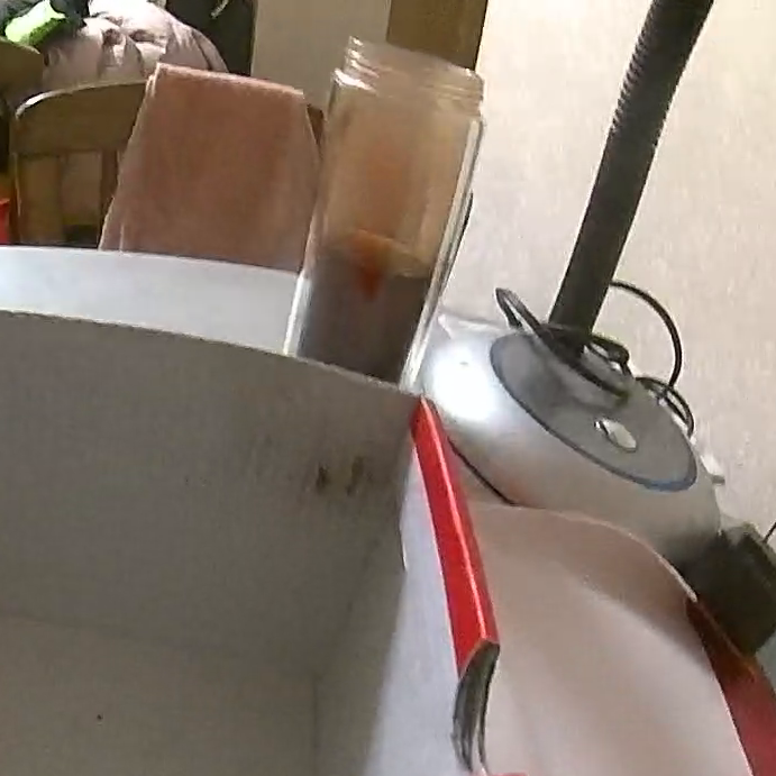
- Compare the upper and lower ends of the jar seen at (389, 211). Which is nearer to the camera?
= Upper.
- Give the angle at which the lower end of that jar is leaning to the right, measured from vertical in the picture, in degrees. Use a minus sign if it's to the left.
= -13
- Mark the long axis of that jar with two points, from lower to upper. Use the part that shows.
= (348, 371) and (422, 53)
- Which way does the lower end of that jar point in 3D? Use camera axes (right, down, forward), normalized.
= (-0.31, 0.83, 0.47)
